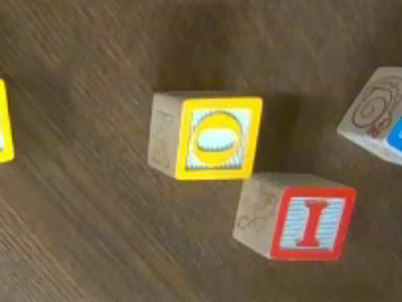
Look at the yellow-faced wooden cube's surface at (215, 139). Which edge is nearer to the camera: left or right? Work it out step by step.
Normal (right, down, forward): [0.38, 0.20, -0.90]
Result: left
